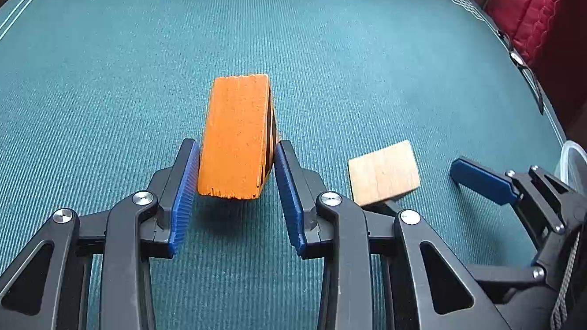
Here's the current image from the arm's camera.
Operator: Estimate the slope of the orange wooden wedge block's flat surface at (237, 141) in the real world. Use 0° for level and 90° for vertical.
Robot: 18 deg
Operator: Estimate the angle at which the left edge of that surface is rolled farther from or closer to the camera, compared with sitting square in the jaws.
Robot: Farther by 10 deg
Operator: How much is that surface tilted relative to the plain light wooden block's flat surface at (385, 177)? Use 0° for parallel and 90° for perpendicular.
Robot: 30 deg
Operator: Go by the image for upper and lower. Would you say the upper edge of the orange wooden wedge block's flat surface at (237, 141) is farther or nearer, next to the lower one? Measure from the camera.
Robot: Farther
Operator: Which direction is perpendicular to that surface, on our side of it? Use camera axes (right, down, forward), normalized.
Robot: [0.05, -0.20, -0.98]
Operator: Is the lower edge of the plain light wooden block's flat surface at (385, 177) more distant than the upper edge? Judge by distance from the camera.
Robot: No
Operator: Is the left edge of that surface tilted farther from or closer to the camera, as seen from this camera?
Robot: Farther
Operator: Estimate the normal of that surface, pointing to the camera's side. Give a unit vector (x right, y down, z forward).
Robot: [-0.44, -0.29, -0.85]
